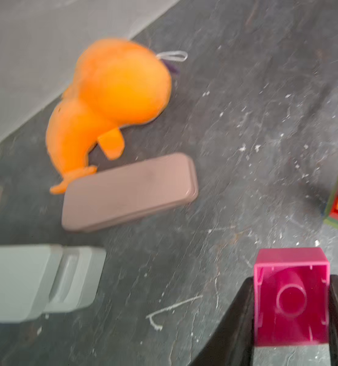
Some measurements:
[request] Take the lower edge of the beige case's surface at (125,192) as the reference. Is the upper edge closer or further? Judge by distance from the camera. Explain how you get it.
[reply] Normal (right, down, forward): (-0.44, -0.30, -0.84)
Result: Further.
